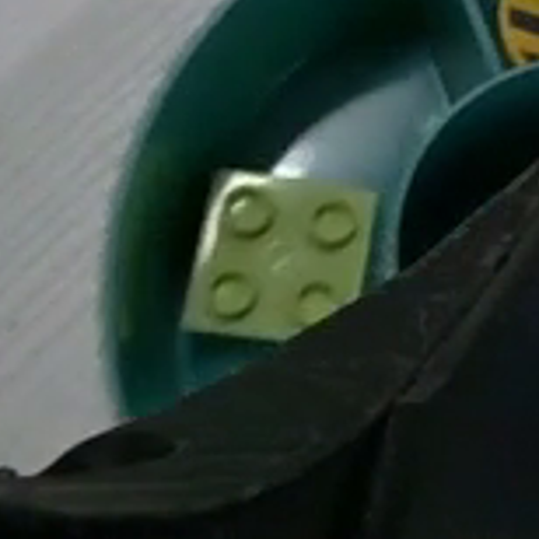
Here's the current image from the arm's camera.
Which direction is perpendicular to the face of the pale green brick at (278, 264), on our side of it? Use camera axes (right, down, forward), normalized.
x=-0.05, y=-0.10, z=-0.99
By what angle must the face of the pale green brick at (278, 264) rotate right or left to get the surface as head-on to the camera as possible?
turn it right by 2°
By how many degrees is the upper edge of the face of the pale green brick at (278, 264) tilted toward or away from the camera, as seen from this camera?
away by 6°
